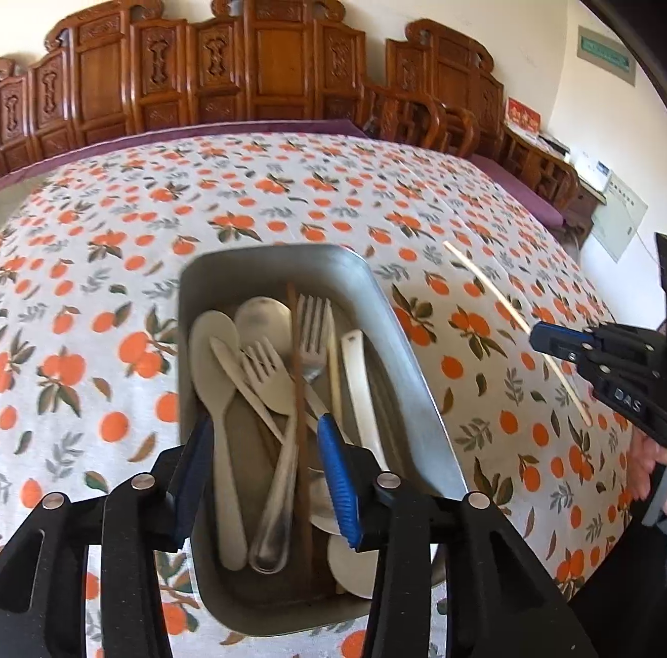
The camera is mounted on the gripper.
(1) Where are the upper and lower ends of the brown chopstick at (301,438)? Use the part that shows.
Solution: (292,282) and (305,591)
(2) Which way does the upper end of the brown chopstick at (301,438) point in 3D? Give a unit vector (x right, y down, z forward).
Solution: x=-0.12, y=-0.84, z=0.53
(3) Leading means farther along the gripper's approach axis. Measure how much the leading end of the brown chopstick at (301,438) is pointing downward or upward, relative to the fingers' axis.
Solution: 44 degrees up
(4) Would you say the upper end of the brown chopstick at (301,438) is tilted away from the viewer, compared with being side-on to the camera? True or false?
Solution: true
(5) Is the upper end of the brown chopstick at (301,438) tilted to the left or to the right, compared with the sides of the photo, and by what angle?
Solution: 2 degrees left
